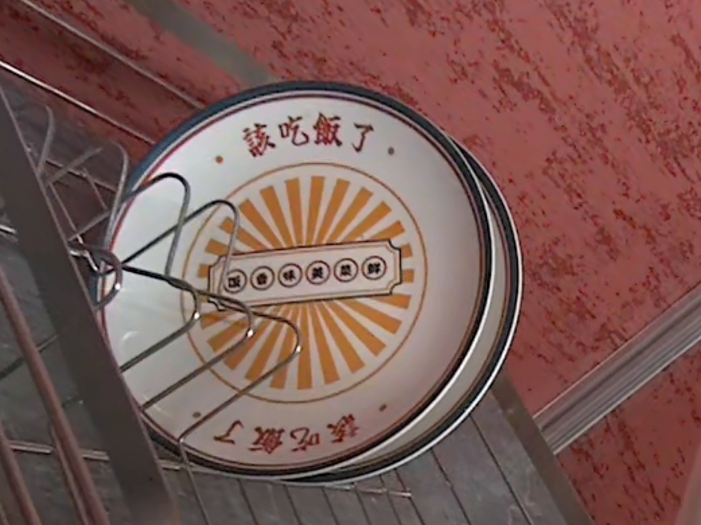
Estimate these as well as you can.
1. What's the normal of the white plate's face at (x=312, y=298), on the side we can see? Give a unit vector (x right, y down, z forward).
x=-0.26, y=-0.46, z=-0.85
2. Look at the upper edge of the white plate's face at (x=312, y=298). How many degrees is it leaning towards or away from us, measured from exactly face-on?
Away by 27°.
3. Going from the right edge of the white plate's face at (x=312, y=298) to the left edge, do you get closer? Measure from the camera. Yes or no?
No.
